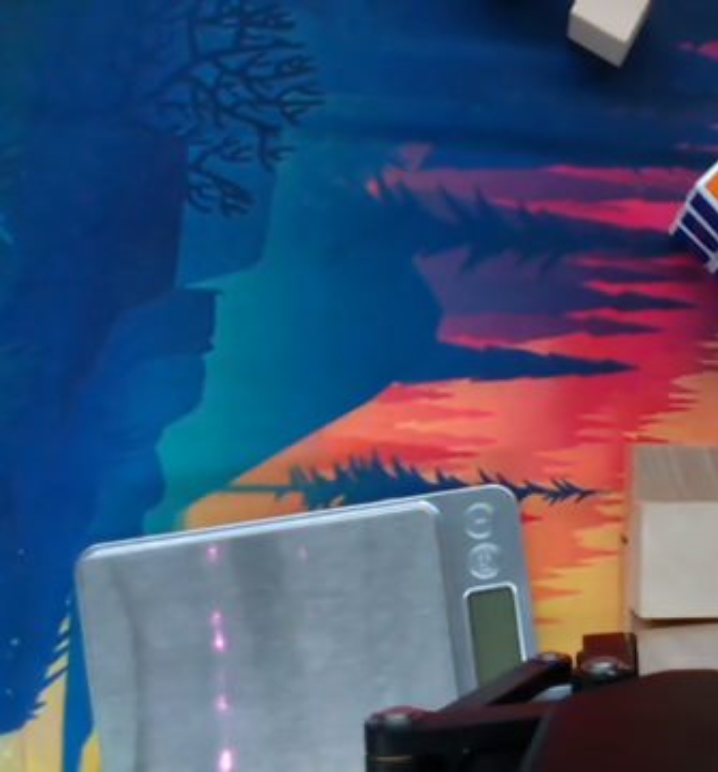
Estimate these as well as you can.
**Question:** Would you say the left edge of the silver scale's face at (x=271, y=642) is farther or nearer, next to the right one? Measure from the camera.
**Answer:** farther

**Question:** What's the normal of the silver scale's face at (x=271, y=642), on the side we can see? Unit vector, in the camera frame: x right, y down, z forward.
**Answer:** x=-0.17, y=-0.05, z=-0.98

